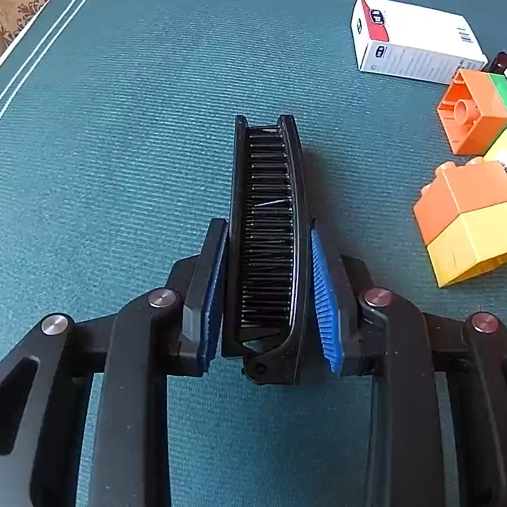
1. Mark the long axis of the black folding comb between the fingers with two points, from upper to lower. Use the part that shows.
<267, 115> and <263, 384>
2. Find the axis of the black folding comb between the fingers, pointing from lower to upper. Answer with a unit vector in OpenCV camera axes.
[0.03, -0.95, 0.31]
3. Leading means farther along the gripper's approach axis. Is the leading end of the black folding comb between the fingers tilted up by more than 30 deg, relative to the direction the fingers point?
Yes
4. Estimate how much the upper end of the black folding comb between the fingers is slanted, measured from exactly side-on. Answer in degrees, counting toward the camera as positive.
-21
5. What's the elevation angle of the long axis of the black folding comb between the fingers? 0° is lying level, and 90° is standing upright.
2 deg
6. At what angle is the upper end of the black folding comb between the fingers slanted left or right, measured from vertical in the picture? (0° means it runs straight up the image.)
Right by 1 deg
